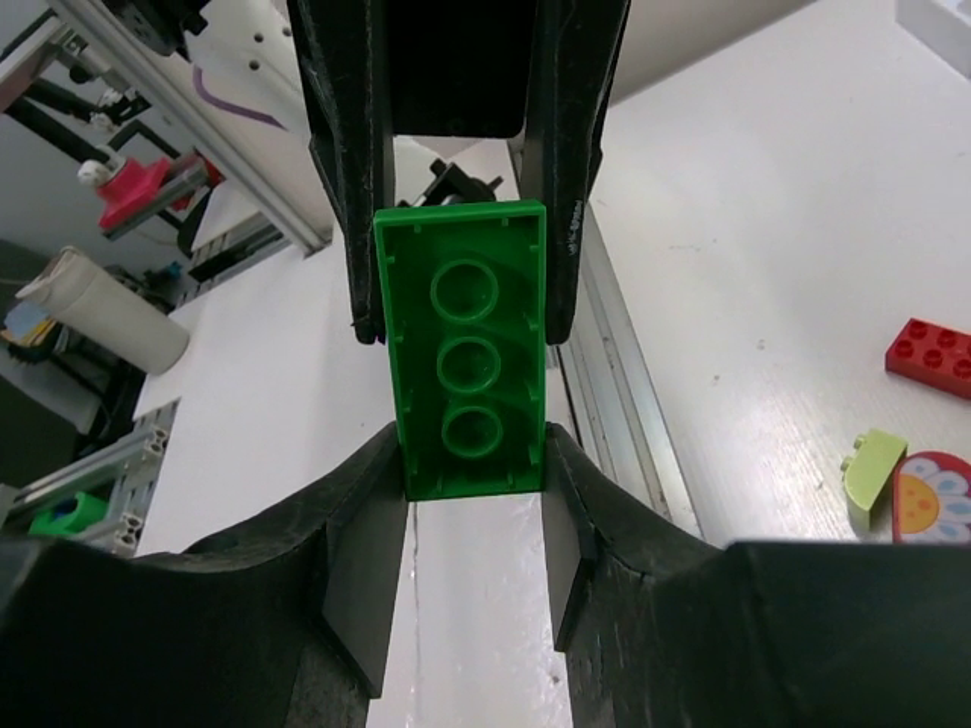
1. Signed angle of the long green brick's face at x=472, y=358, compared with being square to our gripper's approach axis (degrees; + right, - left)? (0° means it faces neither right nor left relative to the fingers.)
4
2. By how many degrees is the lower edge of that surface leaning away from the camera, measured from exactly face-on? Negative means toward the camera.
27
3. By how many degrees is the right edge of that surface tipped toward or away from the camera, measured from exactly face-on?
1 deg away from the camera
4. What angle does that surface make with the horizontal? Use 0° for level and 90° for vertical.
69 deg
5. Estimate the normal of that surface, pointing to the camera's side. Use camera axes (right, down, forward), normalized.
[0.04, 0.45, -0.89]
